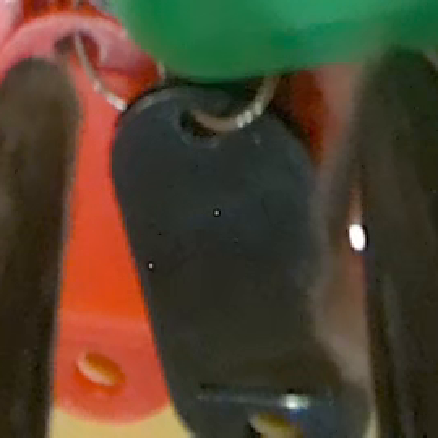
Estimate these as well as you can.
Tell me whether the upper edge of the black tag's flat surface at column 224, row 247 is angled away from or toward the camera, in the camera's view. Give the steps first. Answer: Normal (right, down, forward): [-0.21, 0.69, -0.69]
Result: toward the camera
